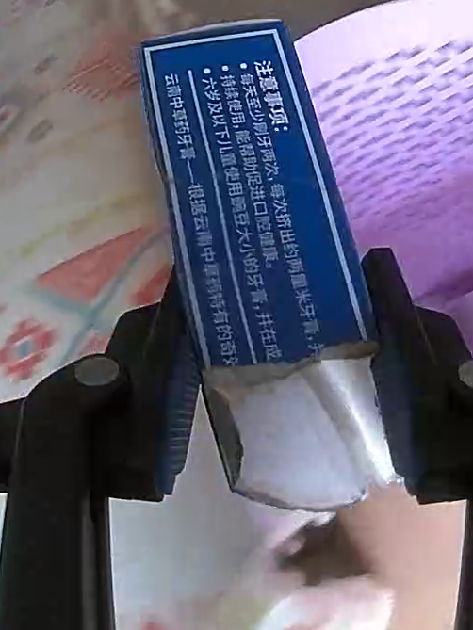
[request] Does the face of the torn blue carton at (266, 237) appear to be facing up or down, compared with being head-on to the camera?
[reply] Up
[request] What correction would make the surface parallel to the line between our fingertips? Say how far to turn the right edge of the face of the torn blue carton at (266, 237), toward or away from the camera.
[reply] Turn it away from the camera by 1°
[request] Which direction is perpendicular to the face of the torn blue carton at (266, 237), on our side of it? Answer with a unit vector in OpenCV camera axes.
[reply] (-0.09, -0.26, -0.96)
